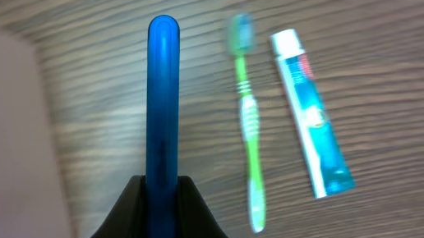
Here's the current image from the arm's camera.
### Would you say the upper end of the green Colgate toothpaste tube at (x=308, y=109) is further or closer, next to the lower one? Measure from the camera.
Closer.

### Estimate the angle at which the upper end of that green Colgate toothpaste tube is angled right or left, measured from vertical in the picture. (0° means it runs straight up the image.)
Left by 18 deg.

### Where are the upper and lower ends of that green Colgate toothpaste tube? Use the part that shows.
(x=282, y=31) and (x=337, y=196)

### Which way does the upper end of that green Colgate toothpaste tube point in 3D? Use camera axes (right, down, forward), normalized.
x=-0.31, y=-0.93, z=-0.18

